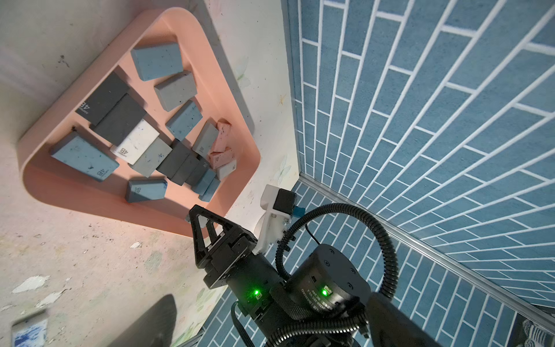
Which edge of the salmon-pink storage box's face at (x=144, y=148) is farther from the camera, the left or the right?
The right edge.
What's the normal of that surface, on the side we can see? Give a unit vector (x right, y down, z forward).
(0.81, 0.46, -0.37)
